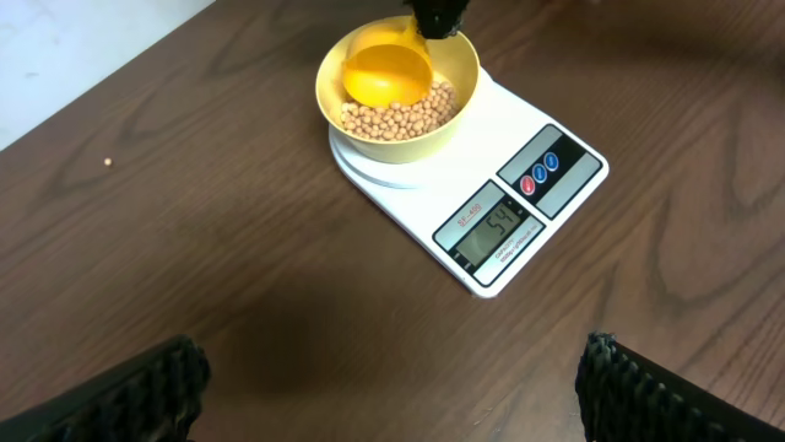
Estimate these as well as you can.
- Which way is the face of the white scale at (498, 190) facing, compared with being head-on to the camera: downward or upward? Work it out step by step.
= Normal (right, down, forward): [-0.04, -0.37, -0.93]
Result: Up
